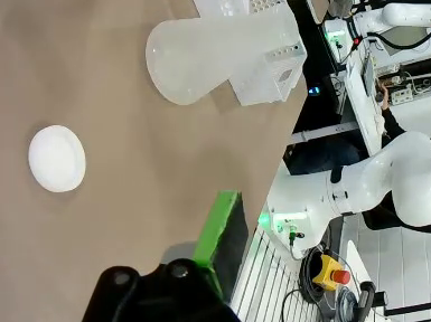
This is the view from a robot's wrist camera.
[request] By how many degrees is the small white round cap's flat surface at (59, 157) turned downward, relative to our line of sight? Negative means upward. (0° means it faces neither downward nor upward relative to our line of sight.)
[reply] -14
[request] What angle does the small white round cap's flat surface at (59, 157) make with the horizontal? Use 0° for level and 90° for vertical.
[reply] 2 deg
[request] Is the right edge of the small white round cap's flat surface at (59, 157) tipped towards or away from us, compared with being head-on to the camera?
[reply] away
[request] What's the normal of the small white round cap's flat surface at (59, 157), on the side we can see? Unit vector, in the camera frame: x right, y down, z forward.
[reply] x=0.82, y=-0.22, z=-0.52
